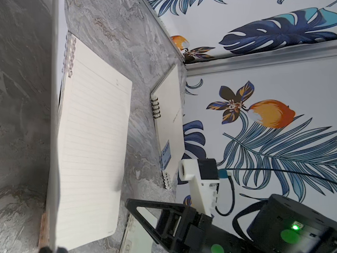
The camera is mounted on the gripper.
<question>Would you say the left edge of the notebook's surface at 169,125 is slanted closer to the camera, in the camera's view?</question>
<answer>yes</answer>
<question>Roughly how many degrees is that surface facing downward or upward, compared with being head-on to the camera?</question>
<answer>5 deg down</answer>
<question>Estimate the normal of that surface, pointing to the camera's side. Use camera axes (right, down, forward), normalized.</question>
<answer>[0.96, 0.03, -0.29]</answer>
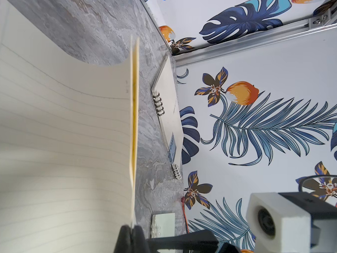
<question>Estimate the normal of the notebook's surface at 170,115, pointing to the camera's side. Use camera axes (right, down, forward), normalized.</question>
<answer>[0.97, -0.08, -0.25]</answer>
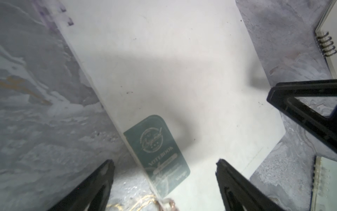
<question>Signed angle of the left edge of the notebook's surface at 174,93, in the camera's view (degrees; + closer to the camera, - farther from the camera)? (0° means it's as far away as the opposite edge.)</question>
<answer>24</answer>
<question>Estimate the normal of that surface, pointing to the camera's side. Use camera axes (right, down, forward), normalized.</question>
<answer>[0.36, 0.03, -0.93]</answer>
